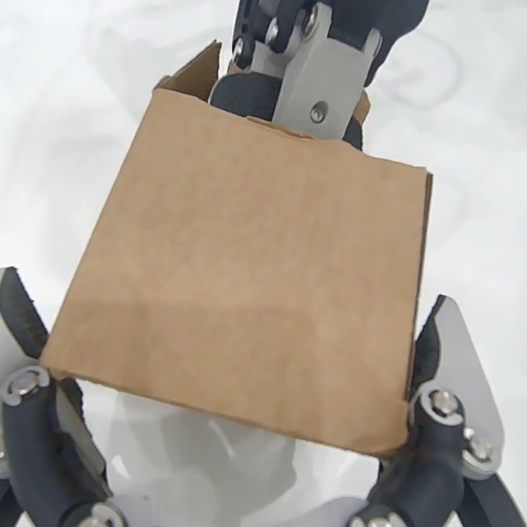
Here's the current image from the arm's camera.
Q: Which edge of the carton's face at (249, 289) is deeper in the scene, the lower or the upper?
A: Upper.
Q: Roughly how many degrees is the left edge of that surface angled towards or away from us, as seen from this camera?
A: Towards by 7 degrees.
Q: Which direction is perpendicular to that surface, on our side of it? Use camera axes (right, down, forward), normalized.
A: (0.15, -0.39, -0.91)
